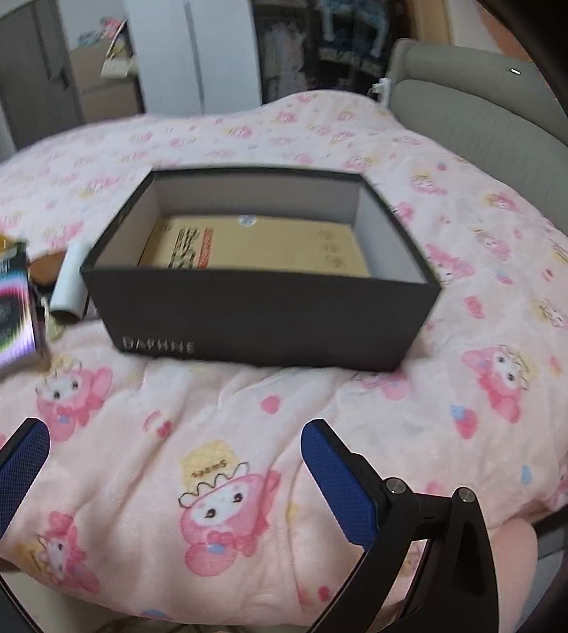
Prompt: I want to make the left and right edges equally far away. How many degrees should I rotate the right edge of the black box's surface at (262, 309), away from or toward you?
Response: Turn it toward me by 3°

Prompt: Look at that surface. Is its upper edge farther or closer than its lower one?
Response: Closer

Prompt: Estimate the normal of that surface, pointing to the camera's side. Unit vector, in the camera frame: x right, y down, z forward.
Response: x=0.08, y=0.70, z=-0.71

